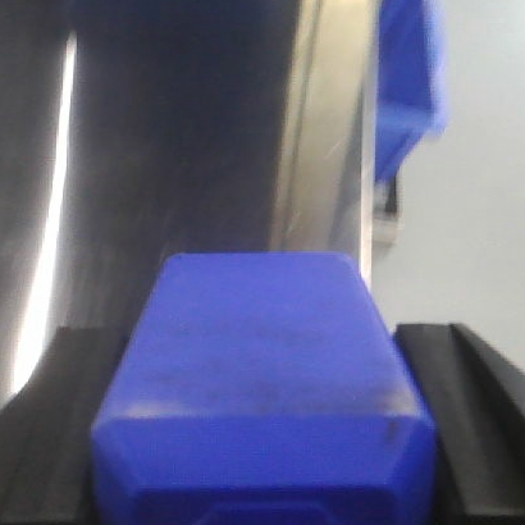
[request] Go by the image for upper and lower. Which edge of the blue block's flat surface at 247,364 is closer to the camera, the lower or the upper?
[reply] lower
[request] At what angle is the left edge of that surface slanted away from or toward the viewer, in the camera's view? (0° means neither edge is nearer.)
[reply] 5° away
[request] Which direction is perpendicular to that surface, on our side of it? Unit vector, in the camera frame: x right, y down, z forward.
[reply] (-0.03, -0.92, -0.38)
